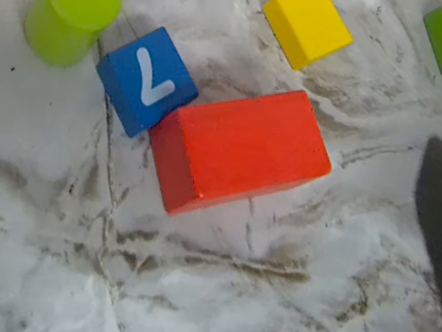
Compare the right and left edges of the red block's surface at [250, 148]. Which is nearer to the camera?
The left edge
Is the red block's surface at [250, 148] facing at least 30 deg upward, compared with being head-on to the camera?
No
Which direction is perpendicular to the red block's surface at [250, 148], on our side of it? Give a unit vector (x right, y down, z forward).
(0.46, -0.19, -0.87)
